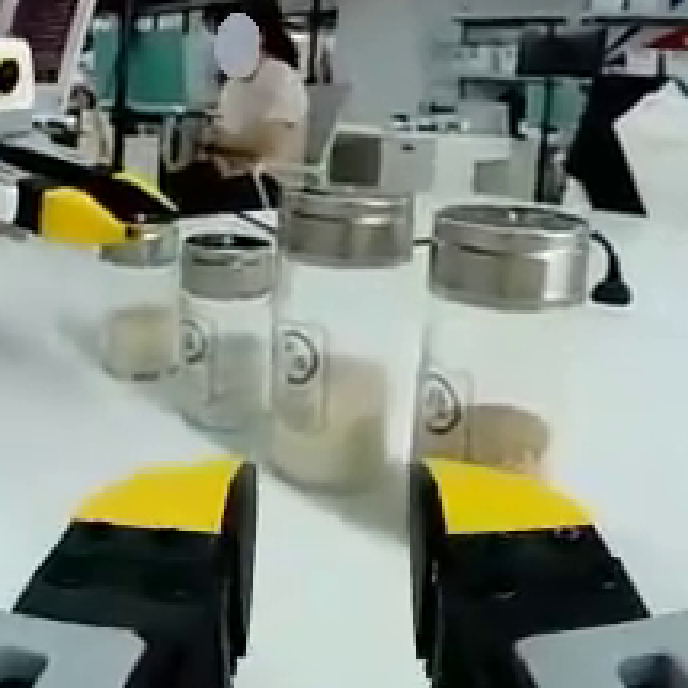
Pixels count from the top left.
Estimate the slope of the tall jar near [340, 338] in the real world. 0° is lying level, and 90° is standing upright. 88 deg
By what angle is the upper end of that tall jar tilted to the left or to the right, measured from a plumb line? 1 deg to the left
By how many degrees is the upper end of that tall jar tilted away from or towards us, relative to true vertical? 2 deg away from us
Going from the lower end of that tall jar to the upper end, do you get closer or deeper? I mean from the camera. closer
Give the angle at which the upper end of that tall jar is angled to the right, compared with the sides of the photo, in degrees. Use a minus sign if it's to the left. 3
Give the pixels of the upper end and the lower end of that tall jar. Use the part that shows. [348, 187] and [332, 489]
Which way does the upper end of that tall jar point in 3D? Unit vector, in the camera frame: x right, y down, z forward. (0.05, -0.95, -0.32)
